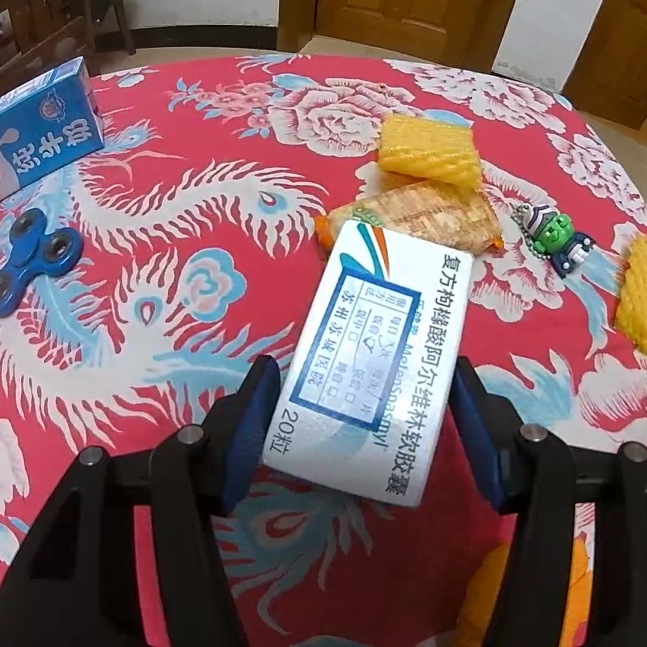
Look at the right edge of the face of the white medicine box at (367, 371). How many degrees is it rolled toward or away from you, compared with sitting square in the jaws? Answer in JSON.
{"direction": "away", "degrees": 2}
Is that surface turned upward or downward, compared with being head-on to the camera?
up
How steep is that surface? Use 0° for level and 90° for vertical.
9 degrees
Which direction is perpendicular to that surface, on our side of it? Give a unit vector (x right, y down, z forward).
x=-0.06, y=-0.33, z=-0.94
